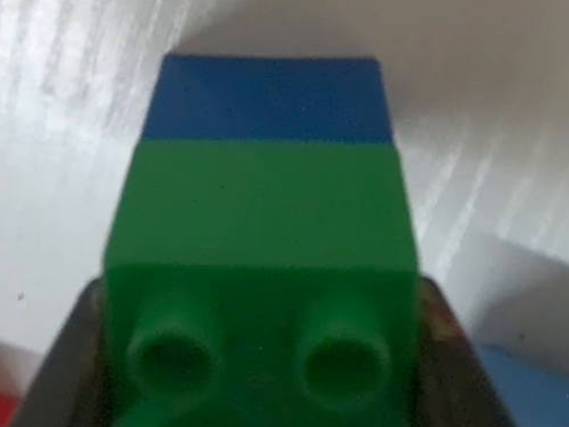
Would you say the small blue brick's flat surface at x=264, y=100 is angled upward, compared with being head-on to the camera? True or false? true
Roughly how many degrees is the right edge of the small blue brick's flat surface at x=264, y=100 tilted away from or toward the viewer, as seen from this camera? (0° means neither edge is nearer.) 3 degrees away from the viewer
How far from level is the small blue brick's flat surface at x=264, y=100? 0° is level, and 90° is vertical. 89 degrees
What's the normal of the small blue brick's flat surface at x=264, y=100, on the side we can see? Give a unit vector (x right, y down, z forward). [0.04, -0.78, -0.63]
